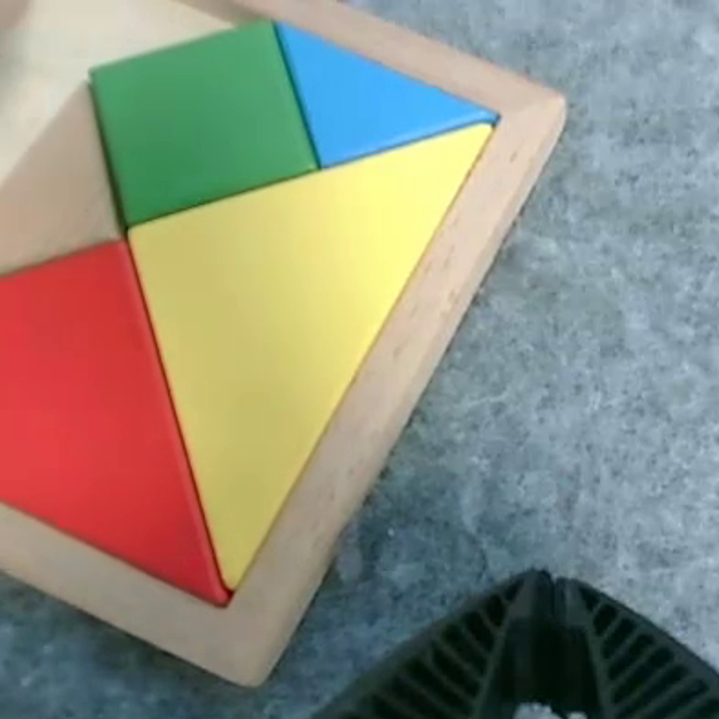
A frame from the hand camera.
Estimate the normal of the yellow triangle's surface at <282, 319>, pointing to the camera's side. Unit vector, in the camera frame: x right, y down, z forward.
(-0.21, -0.32, -0.92)

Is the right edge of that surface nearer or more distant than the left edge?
nearer

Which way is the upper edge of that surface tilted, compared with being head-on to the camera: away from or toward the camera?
away

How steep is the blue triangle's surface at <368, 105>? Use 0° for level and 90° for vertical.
1°

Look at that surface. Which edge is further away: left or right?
left

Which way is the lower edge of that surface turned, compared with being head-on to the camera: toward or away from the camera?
toward

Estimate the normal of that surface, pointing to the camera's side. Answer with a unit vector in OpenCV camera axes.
(-0.22, -0.35, -0.91)

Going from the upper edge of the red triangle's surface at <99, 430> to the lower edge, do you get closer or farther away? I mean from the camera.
closer

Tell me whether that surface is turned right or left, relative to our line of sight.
left

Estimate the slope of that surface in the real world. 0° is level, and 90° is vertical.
1°

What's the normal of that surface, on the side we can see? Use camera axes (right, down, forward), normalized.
(-0.24, -0.32, -0.91)

